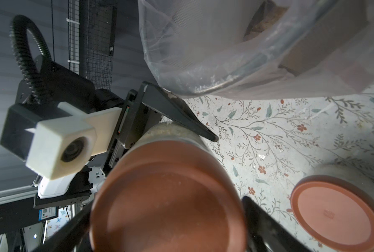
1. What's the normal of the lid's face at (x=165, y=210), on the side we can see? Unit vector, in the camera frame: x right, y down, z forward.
(0.06, 0.16, -0.98)
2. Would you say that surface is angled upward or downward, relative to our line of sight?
down
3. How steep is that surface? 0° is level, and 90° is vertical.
53°
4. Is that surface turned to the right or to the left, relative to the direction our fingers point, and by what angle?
1° left
